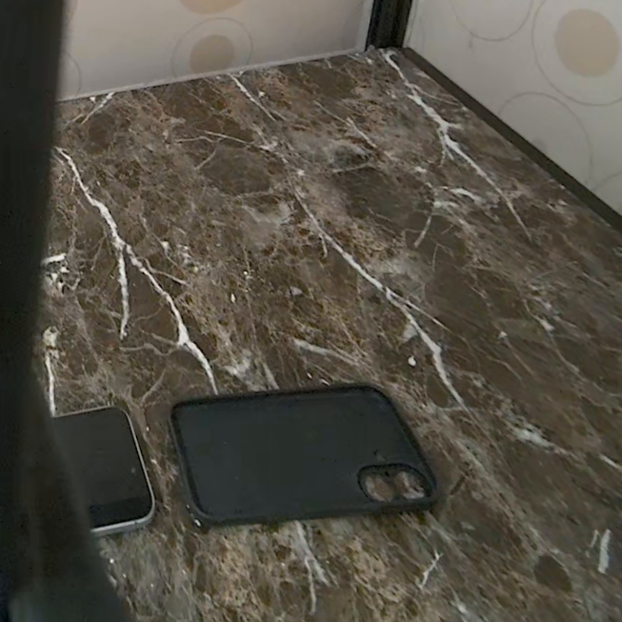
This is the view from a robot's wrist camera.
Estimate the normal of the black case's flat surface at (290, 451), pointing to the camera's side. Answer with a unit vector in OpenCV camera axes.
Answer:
[0.17, -0.64, -0.75]
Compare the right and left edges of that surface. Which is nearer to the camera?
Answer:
left
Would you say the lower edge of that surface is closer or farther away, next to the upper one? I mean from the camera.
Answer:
closer
